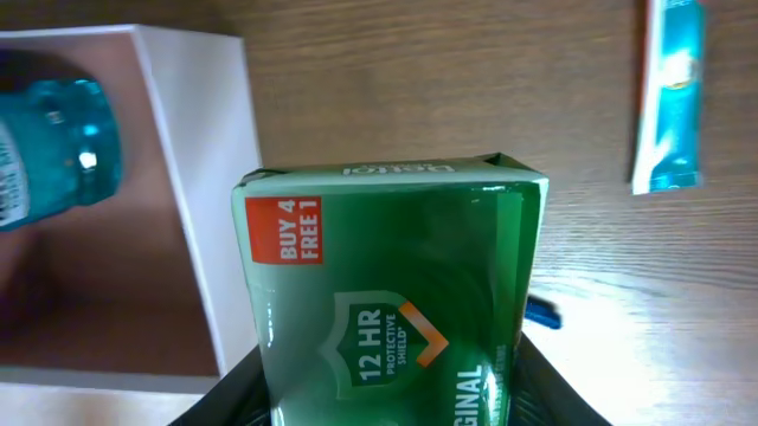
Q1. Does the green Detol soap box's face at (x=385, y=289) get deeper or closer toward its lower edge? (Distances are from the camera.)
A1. deeper

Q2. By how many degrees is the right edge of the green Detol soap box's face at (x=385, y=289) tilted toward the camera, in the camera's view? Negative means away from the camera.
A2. -3

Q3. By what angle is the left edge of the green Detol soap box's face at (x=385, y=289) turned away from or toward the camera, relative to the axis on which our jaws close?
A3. toward by 1 degree

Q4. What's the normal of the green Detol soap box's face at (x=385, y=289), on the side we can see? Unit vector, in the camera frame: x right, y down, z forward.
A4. (0.03, 0.25, -0.97)

